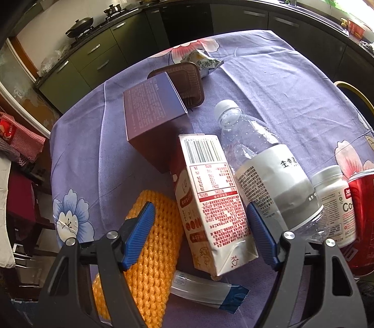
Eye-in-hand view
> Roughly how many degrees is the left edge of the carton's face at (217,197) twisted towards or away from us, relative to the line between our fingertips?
11 deg towards
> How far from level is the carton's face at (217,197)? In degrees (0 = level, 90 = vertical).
20 deg
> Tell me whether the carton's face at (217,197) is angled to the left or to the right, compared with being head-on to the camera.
right
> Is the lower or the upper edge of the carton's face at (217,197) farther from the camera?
upper
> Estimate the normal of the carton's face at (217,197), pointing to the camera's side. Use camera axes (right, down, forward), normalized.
x=0.12, y=-0.44, z=-0.89
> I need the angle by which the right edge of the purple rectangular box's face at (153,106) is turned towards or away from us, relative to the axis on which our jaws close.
10 deg towards
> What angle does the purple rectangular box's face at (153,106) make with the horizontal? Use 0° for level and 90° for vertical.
1 deg
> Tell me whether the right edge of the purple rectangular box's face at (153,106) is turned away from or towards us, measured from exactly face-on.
towards
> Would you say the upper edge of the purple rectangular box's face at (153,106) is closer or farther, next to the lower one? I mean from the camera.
farther
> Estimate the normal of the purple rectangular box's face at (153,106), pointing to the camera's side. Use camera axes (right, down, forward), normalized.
x=-0.23, y=-0.38, z=-0.90
